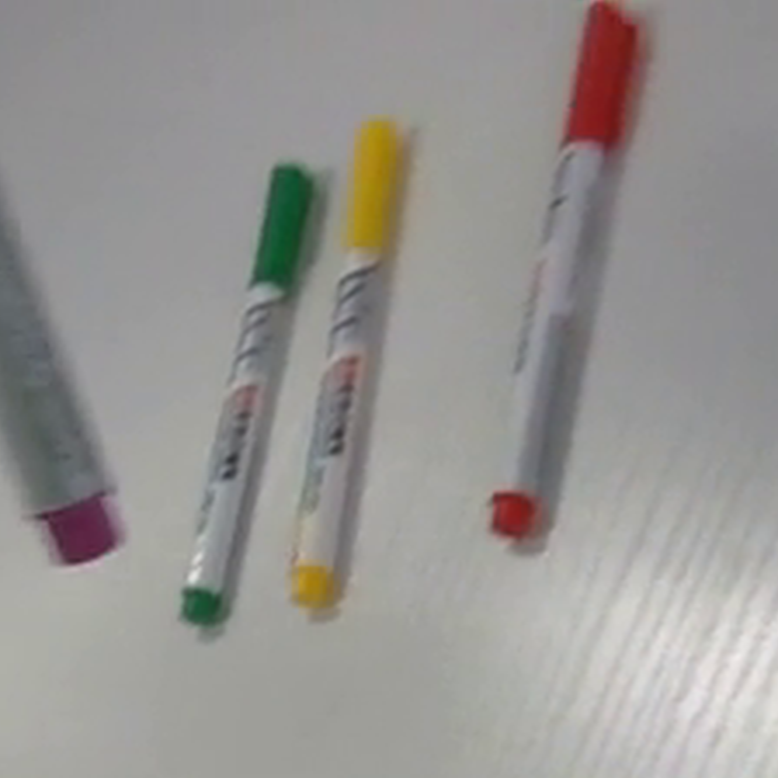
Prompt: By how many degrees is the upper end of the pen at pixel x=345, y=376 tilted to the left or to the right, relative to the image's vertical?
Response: To the right by 9°

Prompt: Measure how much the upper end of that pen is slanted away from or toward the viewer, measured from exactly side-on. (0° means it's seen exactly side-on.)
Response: Away from the viewer by 33°

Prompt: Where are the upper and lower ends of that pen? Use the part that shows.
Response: x=386, y=120 and x=308, y=608

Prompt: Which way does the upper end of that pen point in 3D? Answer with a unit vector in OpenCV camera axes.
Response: x=0.13, y=-0.84, z=0.53

